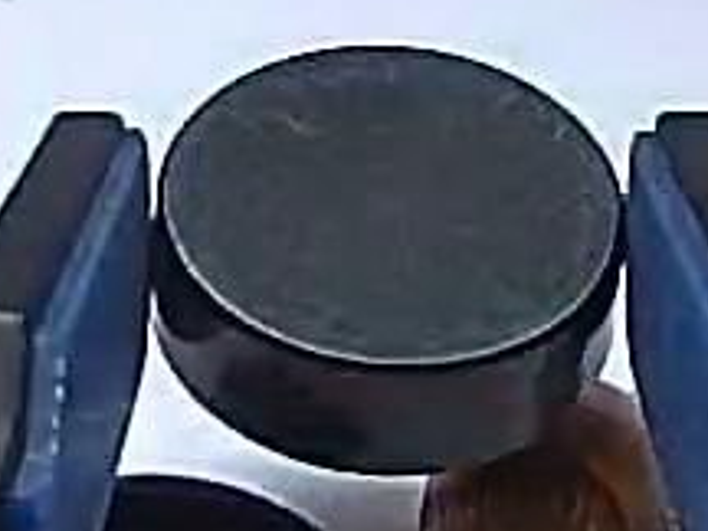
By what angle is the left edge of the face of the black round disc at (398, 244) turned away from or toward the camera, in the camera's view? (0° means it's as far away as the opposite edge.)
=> 5 deg toward
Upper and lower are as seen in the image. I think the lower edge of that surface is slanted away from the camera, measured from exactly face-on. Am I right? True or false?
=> false
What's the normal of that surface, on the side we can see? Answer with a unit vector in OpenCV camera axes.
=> [0.05, -0.64, -0.77]
